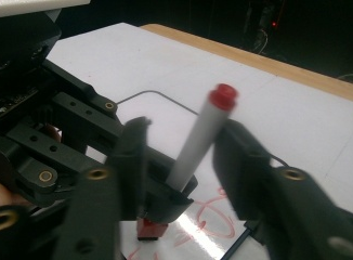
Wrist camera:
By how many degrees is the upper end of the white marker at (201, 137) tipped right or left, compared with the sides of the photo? 30° right
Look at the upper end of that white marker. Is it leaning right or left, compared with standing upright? Right
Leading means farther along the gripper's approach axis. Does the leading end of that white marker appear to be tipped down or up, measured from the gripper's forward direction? Down
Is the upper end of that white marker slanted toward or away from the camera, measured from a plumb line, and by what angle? 6° away from the camera
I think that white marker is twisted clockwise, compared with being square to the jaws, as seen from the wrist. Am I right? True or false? True
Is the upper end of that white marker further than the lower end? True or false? False
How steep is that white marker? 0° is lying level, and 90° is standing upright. 71°
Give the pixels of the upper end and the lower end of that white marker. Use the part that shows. (230, 86) and (173, 188)
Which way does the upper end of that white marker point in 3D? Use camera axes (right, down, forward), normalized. [0.36, -0.76, -0.55]
